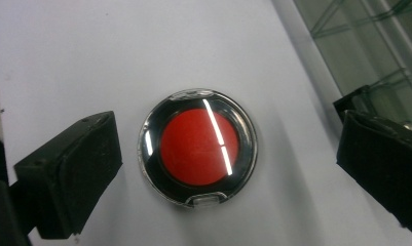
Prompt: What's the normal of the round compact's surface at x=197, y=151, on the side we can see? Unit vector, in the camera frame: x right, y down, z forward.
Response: x=0.03, y=-0.25, z=-0.97

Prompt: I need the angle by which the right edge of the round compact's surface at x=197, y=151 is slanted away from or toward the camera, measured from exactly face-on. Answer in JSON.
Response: {"direction": "none", "degrees": 0}

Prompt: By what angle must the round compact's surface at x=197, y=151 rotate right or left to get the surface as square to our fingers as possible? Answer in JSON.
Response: {"turn": "left", "degrees": 4}

